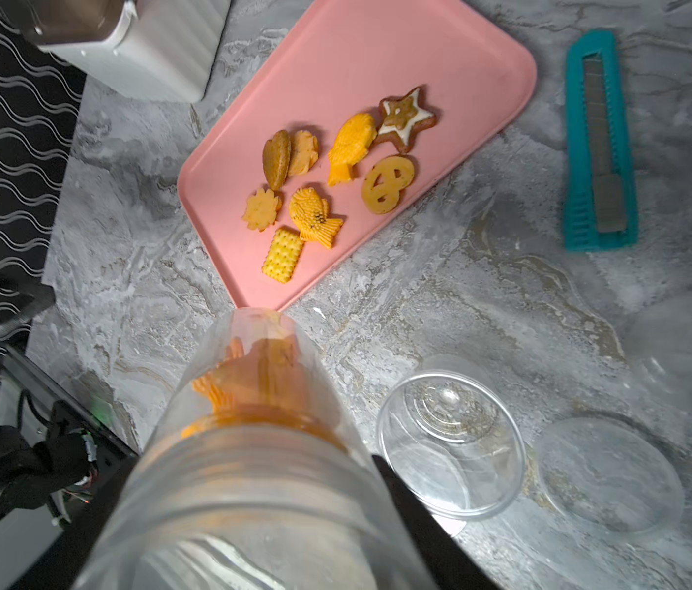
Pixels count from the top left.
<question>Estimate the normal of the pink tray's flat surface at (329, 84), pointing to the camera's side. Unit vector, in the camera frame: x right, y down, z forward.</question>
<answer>x=-0.27, y=-0.08, z=-0.96</answer>
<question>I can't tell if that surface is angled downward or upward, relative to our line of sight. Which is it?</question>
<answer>upward</answer>
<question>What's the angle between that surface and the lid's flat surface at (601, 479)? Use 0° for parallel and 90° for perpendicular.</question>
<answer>1 deg</answer>
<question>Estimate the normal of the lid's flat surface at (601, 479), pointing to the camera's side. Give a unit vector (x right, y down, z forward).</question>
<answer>x=-0.28, y=-0.07, z=-0.96</answer>
